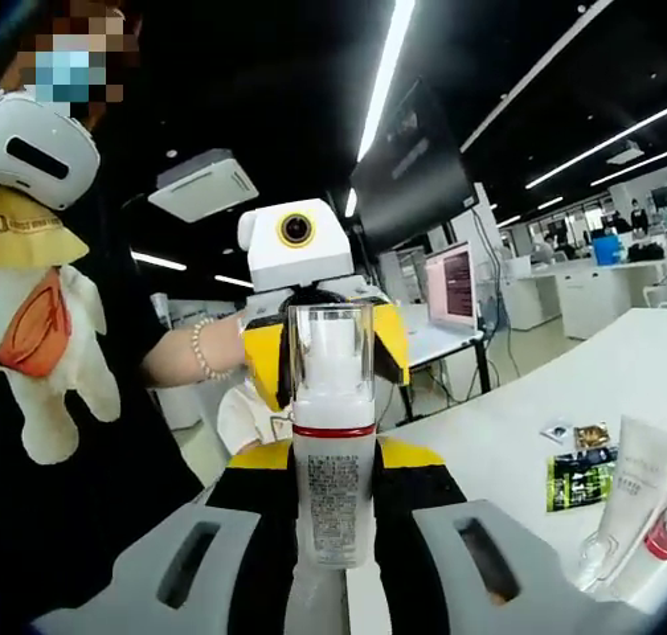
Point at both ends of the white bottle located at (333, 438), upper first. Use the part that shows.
(329, 305) and (339, 568)

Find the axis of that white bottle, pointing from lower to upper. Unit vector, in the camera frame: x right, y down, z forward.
x=-0.03, y=-1.00, z=0.06

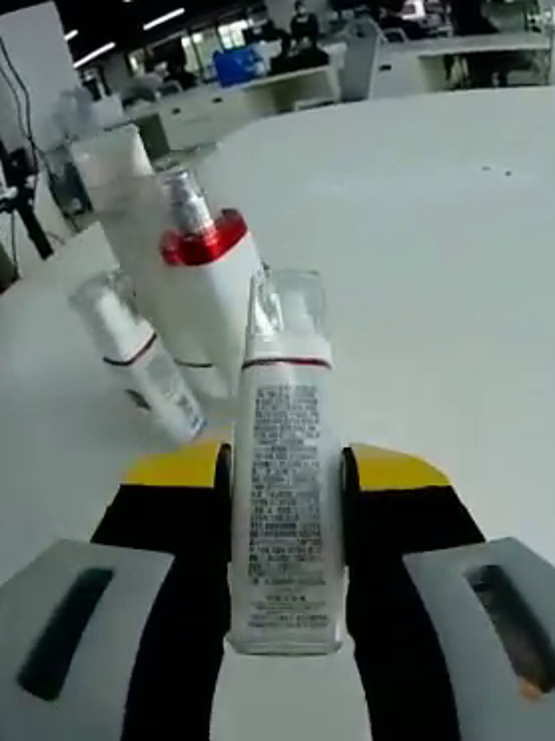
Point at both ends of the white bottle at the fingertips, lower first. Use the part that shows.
(284, 655) and (288, 270)

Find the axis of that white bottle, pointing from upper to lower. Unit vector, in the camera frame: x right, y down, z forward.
x=-0.02, y=0.80, z=-0.60

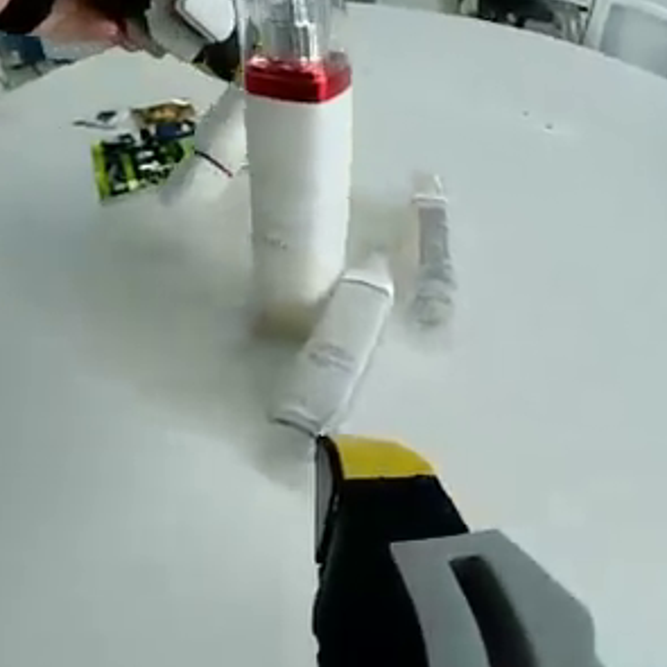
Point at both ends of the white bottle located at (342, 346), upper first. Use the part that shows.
(382, 255) and (296, 432)

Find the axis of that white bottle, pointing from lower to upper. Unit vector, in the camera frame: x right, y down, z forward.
x=0.35, y=-0.67, z=0.65

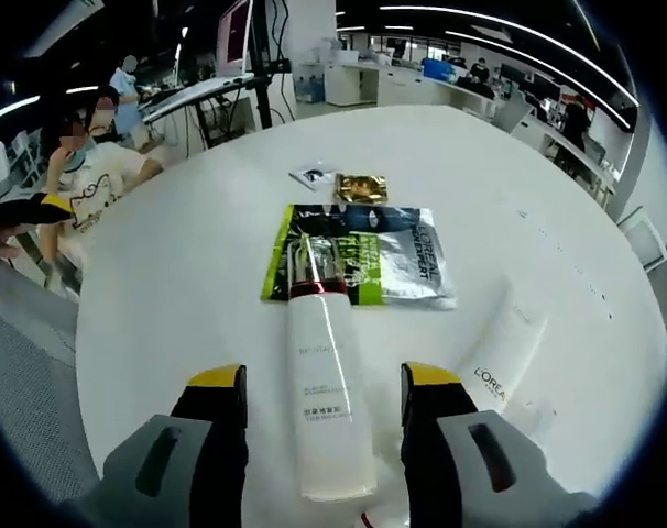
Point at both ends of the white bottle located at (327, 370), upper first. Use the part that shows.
(311, 237) and (345, 499)

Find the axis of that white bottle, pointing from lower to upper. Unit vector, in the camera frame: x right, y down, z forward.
x=-0.14, y=-0.77, z=0.62

